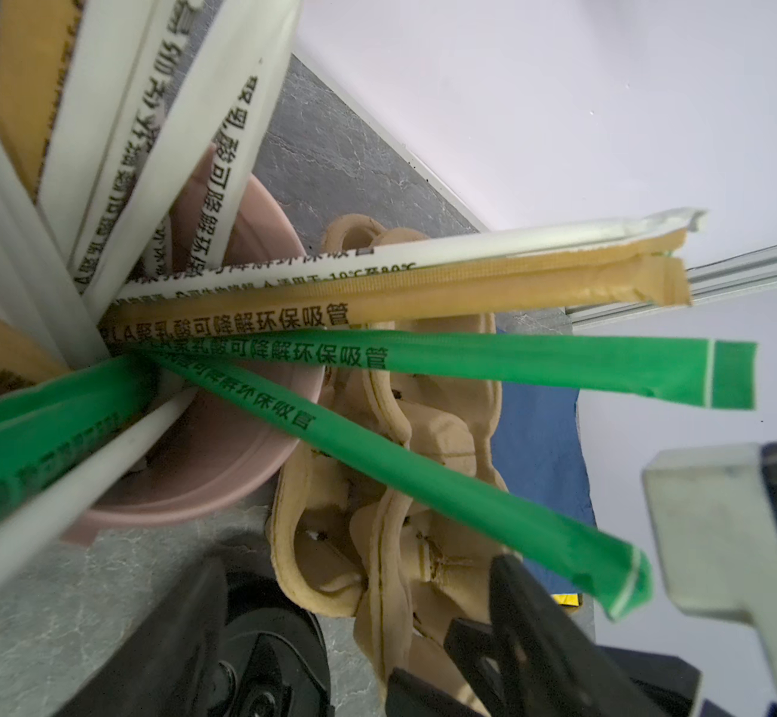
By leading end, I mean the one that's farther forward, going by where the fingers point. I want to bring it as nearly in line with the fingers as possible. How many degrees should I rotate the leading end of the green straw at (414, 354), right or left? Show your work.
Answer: Ends: left (144, 342); right (756, 369)
Axis, right to left (right, down, forward): (-0.97, -0.04, 0.23)
Fingers: (-0.10, -0.46, 0.88)
Result: turn it 71 degrees right
